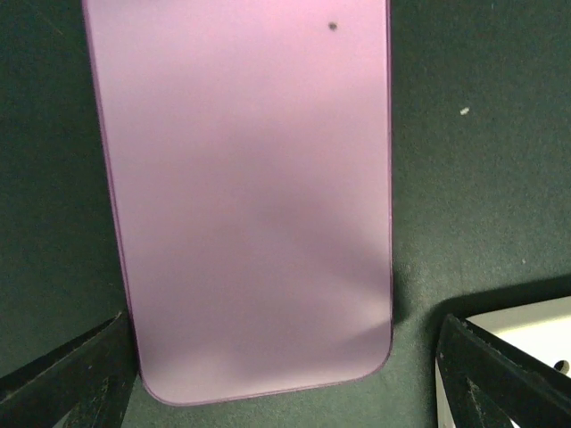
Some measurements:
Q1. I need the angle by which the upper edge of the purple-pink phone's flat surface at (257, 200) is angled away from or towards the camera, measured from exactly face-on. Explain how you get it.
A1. Normal (right, down, forward): x=0.13, y=0.16, z=-0.98
Result: 7 degrees towards the camera.

